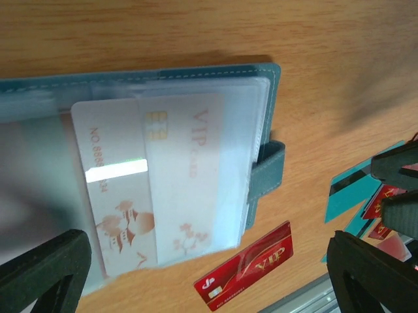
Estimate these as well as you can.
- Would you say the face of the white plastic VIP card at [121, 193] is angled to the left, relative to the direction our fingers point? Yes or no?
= No
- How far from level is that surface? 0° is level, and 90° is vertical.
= 4°
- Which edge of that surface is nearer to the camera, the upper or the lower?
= Upper
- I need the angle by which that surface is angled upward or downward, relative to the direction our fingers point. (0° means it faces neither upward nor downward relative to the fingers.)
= 4° down
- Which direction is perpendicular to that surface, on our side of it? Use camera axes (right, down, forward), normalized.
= (0.38, 0.47, -0.80)
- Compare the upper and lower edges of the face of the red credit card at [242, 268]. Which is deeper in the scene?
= Lower
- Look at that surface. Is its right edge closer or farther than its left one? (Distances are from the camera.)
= Farther
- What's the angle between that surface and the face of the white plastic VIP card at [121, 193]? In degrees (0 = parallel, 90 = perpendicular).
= 4°
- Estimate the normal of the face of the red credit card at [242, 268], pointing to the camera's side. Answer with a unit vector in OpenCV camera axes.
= (0.45, 0.47, -0.76)
